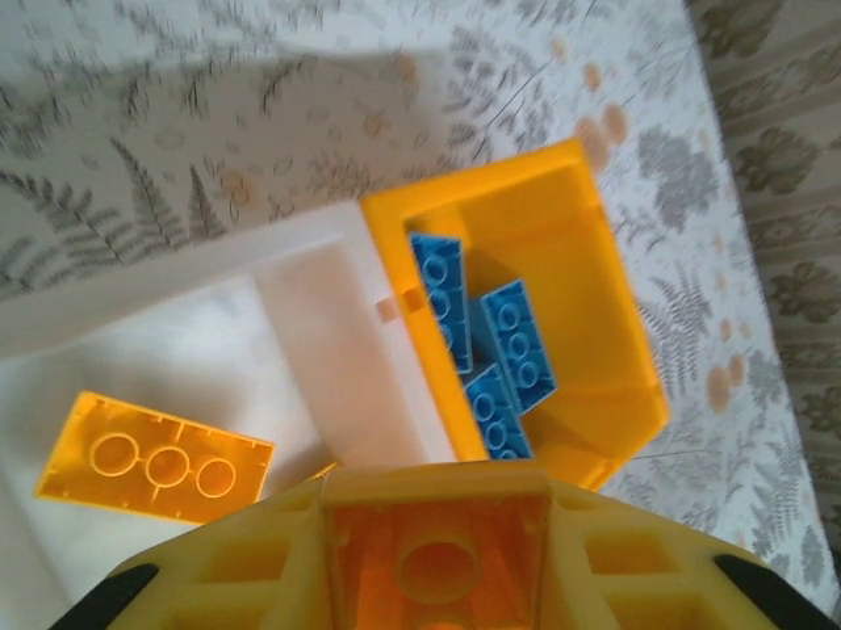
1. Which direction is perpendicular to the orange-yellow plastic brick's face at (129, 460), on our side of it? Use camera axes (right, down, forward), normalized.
[0.63, -0.08, -0.77]
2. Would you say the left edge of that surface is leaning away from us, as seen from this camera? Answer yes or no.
No.
